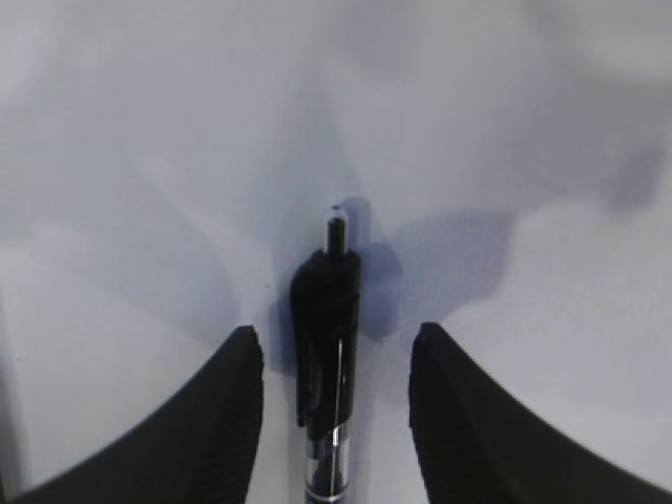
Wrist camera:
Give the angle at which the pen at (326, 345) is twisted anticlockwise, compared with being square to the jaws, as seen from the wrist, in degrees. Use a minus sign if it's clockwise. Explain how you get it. Ends: upper (330, 207); lower (322, 503)
Axis, lower to upper (right, down, forward): x=0.03, y=-0.93, z=-0.37
Fingers: x=-0.03, y=-0.45, z=0.89
Result: -1
